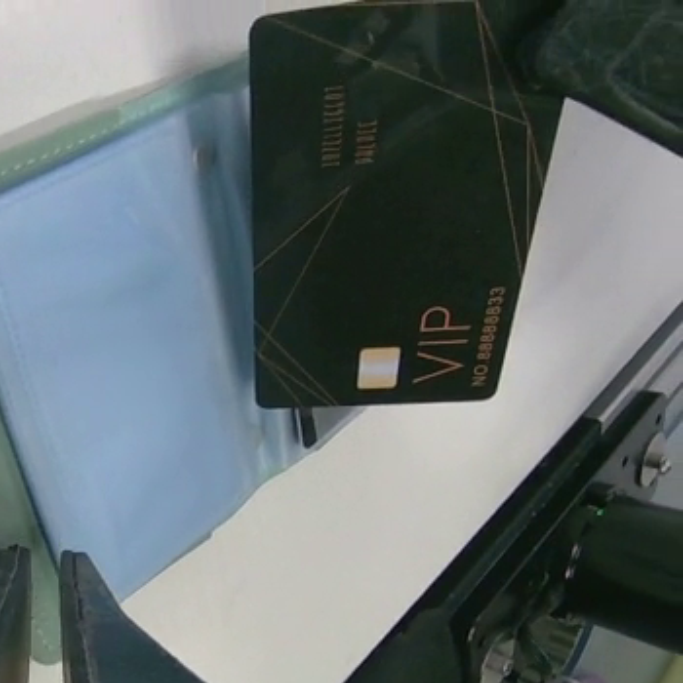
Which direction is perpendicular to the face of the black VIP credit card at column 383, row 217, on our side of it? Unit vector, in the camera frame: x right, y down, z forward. (0.03, 0.39, -0.92)
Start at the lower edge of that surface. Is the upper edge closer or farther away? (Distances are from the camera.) closer
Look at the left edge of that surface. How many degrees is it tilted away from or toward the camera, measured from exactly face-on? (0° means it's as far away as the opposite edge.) 5° toward
